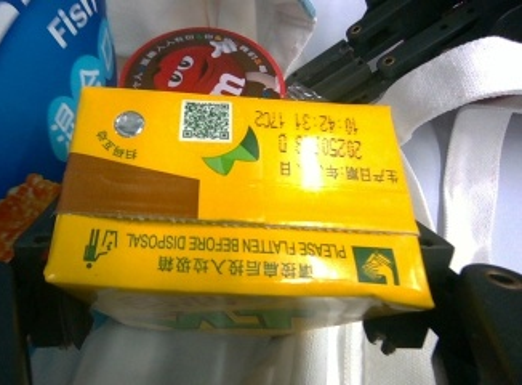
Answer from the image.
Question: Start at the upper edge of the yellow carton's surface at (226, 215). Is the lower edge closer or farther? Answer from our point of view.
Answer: Closer

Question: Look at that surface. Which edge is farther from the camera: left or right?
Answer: Right

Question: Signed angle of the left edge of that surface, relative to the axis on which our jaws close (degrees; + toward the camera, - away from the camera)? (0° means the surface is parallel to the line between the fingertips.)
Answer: 1

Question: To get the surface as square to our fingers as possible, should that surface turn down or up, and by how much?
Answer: Turn it 39 deg down

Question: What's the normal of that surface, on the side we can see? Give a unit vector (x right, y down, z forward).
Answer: x=0.22, y=-0.37, z=-0.90

